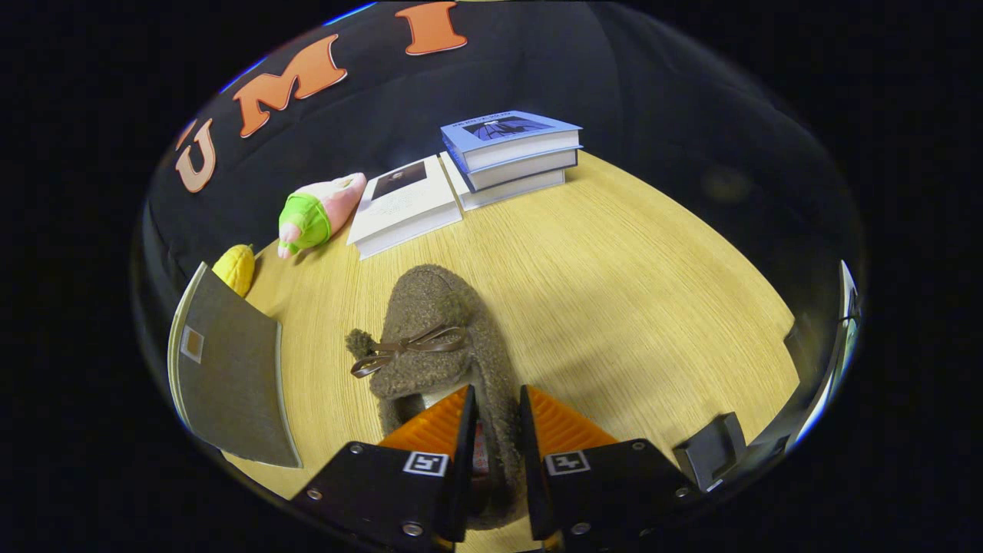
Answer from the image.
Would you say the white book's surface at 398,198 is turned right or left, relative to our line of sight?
left
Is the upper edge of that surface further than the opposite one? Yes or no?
yes
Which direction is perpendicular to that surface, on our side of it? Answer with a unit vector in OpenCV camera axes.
(-0.21, -0.60, -0.77)
